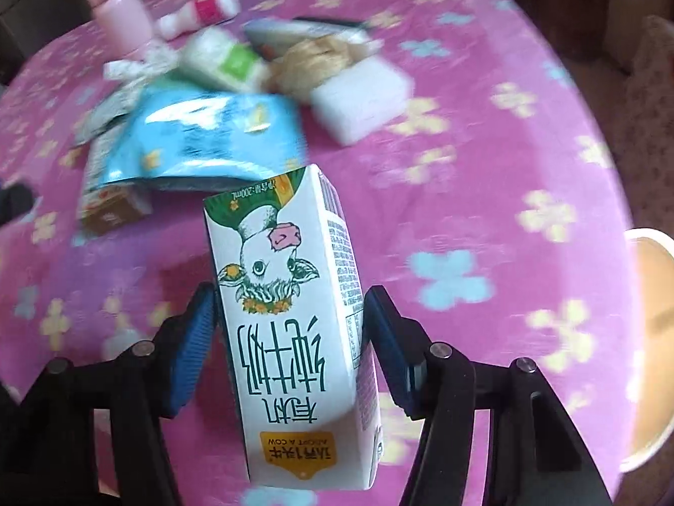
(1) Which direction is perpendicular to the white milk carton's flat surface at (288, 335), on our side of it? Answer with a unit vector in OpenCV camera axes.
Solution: x=-0.14, y=-0.16, z=-0.98
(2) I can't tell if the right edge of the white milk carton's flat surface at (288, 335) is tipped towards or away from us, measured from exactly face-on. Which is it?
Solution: Towards
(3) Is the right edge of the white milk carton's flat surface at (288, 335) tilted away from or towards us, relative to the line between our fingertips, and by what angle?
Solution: 17° towards
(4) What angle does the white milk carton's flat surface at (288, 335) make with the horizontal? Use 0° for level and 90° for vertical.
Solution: 14°
